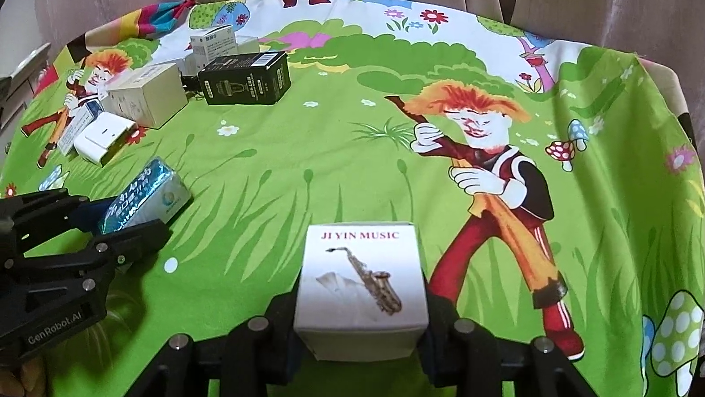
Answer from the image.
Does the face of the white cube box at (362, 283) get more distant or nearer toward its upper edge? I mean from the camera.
more distant

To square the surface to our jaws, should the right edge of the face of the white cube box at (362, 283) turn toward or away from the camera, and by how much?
0°

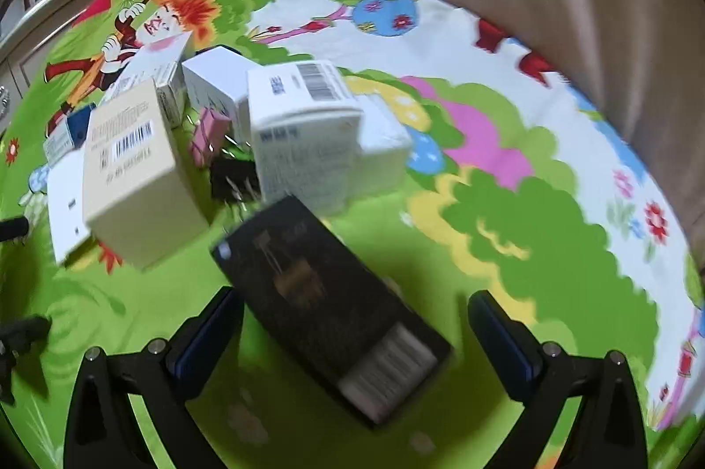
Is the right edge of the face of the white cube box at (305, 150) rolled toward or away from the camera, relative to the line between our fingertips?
away

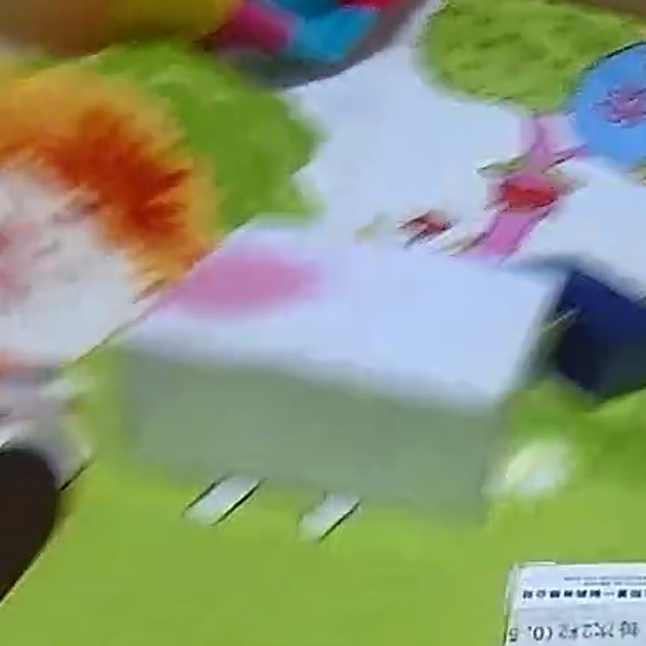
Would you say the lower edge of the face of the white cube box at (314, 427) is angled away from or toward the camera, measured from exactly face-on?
away

